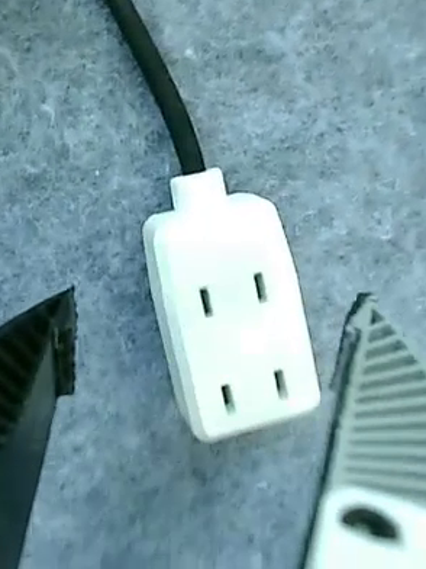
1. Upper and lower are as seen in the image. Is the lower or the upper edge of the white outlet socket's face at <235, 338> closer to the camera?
upper
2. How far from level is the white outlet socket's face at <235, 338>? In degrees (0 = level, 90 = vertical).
5°
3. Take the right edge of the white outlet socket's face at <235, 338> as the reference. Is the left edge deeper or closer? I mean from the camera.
closer
